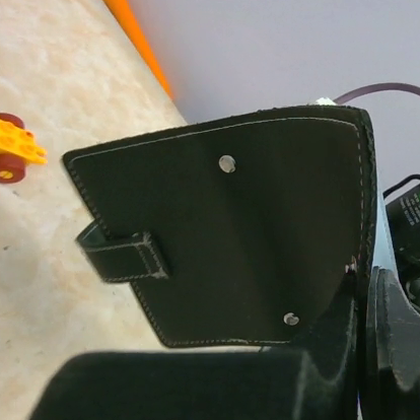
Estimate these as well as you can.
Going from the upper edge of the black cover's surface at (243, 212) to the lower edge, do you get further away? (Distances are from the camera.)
yes
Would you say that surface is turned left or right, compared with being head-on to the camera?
left
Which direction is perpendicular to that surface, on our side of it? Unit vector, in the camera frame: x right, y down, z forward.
[-0.48, 0.48, -0.74]
